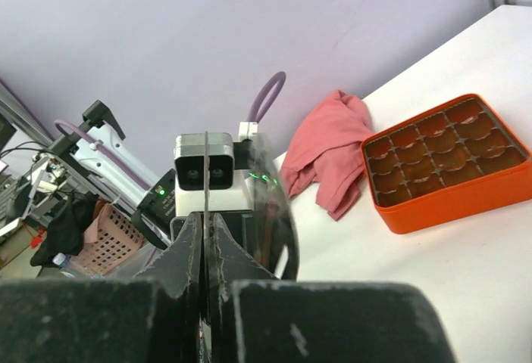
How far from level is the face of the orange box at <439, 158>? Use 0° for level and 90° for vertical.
2°
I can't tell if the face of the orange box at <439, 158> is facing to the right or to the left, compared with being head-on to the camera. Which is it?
to the left
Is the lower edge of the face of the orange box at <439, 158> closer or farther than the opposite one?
closer
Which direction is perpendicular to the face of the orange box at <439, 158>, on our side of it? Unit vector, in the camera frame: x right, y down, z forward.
[-0.53, -0.68, -0.51]
